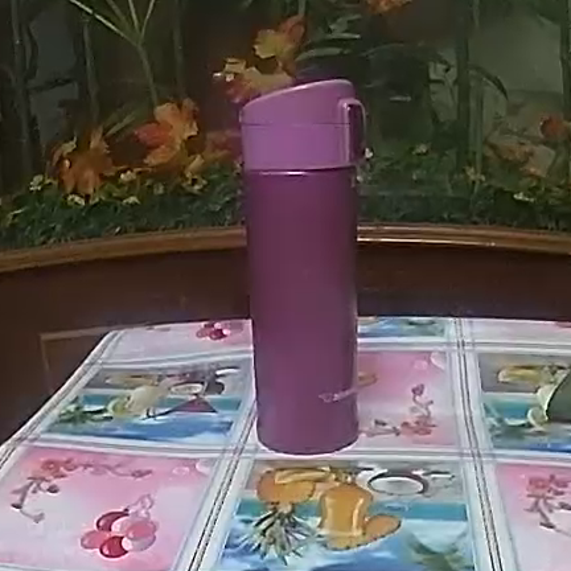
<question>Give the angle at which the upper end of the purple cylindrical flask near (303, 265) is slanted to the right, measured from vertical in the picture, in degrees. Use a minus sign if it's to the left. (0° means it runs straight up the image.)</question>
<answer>-3</answer>
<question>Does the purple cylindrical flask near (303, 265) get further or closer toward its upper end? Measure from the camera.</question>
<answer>closer</answer>
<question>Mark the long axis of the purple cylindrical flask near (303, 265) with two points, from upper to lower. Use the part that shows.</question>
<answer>(292, 80) and (313, 453)</answer>
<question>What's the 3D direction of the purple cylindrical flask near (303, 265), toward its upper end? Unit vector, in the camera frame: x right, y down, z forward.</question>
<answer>[-0.06, -0.97, -0.24]</answer>
